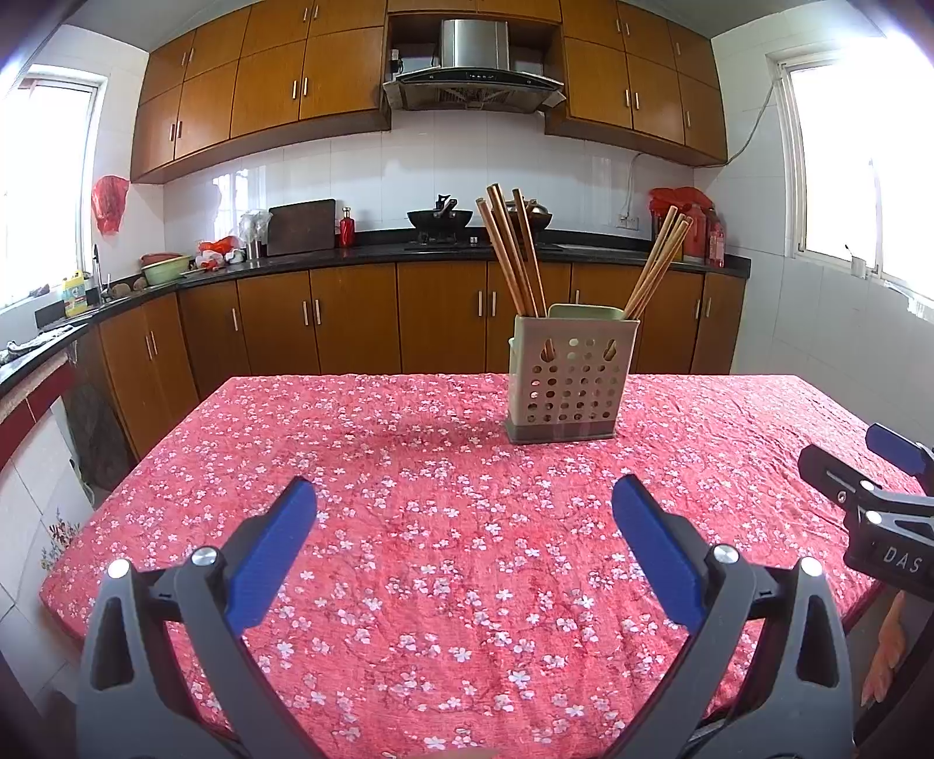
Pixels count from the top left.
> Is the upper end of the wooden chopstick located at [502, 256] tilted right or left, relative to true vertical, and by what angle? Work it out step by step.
Ends: upper [480, 197]; lower [523, 316]
Axis, lower to upper (right, down, forward): (-0.36, -0.72, -0.59)
Up: (0.01, -0.92, -0.39)
Result: Left by 21°.
